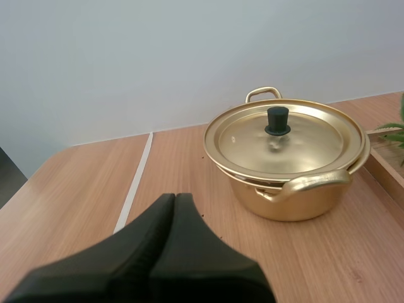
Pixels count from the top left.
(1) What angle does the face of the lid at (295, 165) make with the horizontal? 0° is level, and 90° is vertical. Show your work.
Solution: Normal (right, down, forward): (-0.16, -0.83, -0.54)
Up: (-0.19, -0.82, -0.54)
Result: 2 deg.
